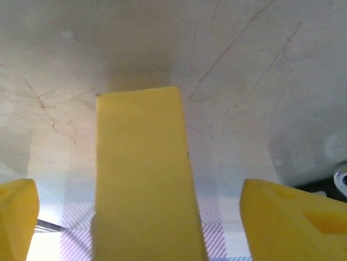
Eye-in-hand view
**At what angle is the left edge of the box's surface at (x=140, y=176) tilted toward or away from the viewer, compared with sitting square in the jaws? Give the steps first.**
Normal (right, down, forward): [-0.04, -0.34, -0.94]
Line between the fingertips: [0.99, -0.02, 0.12]
Result: 8 degrees away from the viewer.

